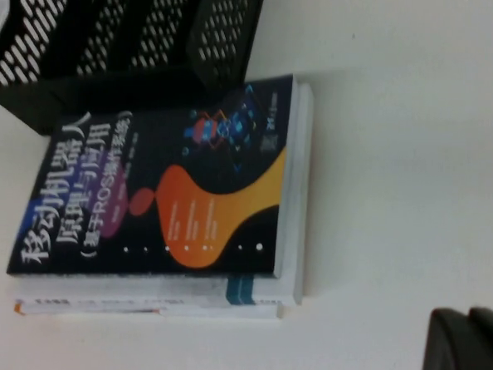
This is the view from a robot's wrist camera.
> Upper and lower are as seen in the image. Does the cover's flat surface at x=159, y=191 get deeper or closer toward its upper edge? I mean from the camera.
deeper
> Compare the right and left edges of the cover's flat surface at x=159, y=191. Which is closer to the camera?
the right edge
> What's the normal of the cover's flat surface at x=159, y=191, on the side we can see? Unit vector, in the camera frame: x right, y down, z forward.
[-0.36, -0.47, -0.81]
